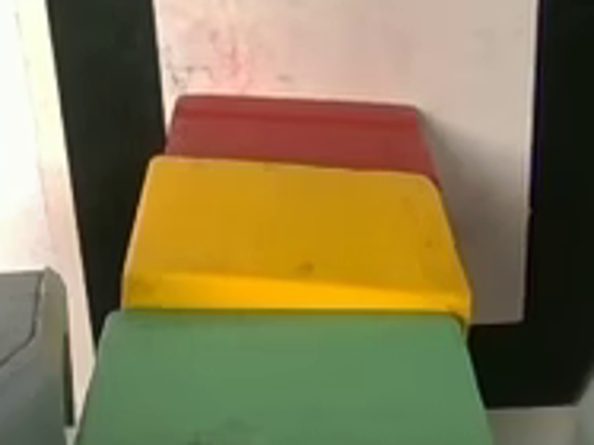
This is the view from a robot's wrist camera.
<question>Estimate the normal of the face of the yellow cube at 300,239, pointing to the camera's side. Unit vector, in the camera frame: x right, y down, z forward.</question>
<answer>x=0.09, y=-0.91, z=-0.41</answer>
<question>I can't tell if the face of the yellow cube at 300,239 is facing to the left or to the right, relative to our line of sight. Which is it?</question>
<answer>Right</answer>
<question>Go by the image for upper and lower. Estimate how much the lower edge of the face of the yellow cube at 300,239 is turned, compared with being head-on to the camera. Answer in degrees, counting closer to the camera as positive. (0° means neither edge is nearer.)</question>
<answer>65</answer>
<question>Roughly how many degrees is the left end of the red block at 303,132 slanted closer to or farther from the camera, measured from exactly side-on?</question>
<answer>Closer by 2 degrees</answer>
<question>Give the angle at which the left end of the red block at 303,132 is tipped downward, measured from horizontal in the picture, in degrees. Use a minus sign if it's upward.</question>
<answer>-4</answer>
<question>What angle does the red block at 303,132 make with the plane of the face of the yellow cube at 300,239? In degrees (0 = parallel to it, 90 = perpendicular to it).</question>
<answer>1 degree</answer>
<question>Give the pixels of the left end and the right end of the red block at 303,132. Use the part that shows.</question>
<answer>168,122 and 442,142</answer>
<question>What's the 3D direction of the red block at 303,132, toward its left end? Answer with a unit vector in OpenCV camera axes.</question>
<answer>x=-1.00, y=-0.09, z=-0.03</answer>
